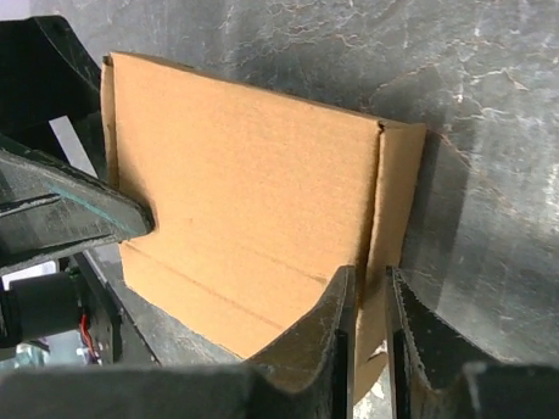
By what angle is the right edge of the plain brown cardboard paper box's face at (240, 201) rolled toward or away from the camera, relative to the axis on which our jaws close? 31° toward the camera
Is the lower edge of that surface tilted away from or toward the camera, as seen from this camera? away from the camera
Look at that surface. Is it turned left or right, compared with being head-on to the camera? left
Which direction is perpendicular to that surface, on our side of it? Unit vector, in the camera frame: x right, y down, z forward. (-0.67, 0.22, -0.71)
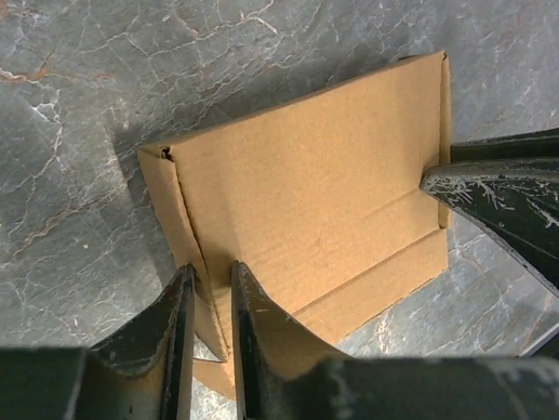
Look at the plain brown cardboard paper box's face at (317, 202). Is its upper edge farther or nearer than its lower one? nearer
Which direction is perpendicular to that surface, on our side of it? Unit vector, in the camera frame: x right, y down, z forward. (0.58, 0.25, -0.77)
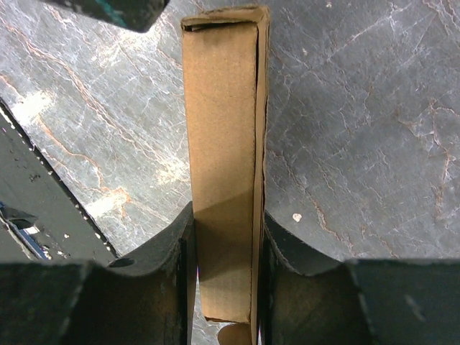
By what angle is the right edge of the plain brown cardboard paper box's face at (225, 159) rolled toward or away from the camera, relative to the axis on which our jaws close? 13° toward the camera
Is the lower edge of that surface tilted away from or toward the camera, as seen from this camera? away from the camera
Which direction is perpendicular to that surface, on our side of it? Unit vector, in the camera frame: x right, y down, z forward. (-0.20, 0.37, -0.90)
